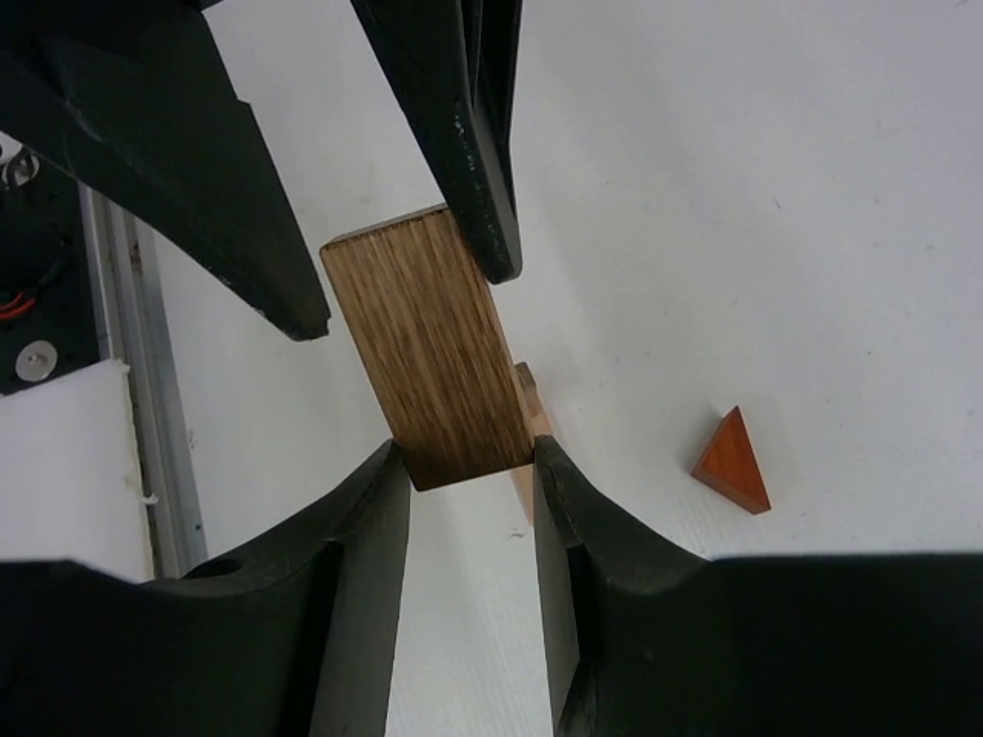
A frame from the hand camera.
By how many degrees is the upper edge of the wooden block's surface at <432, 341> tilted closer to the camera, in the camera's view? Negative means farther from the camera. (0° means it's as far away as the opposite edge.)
16
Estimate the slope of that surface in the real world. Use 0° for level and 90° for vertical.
38 degrees
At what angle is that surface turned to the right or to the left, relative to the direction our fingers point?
1 degree to the left
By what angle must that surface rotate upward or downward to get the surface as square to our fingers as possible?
turn it 31 degrees downward
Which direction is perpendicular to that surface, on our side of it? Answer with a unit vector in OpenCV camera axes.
x=-0.02, y=0.32, z=-0.95
